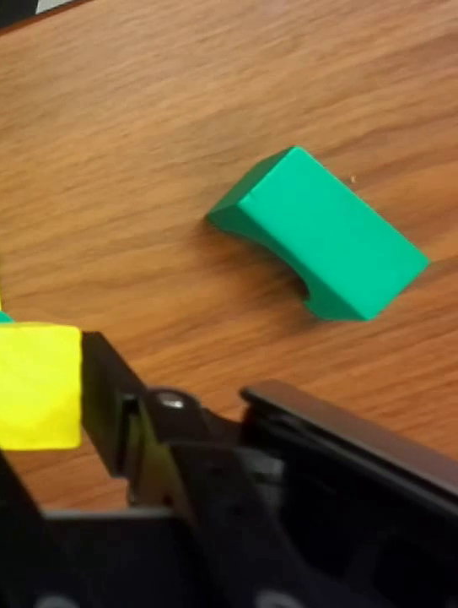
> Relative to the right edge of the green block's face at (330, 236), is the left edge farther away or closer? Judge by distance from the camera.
Closer
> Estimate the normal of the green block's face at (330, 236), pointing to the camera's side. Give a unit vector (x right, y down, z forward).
x=0.35, y=-0.01, z=-0.94
